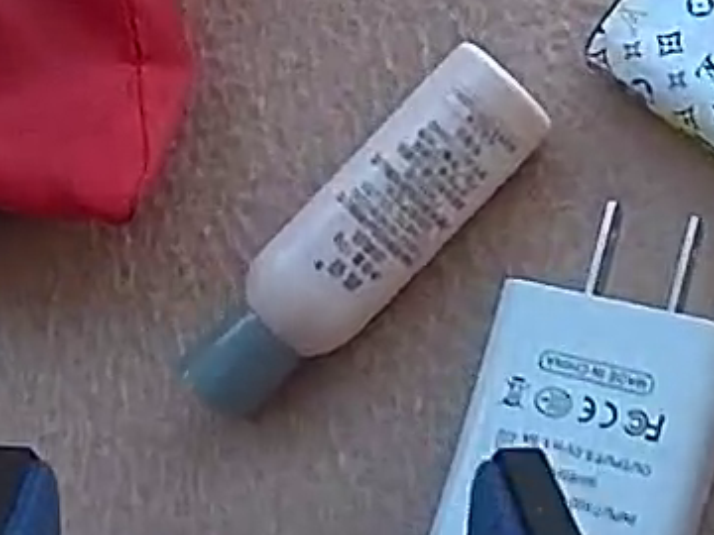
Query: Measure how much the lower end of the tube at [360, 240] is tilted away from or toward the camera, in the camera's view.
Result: 7° away
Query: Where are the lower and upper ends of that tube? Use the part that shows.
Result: [206, 402] and [511, 76]
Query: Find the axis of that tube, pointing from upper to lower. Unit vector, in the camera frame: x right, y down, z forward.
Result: (-0.68, 0.72, 0.13)
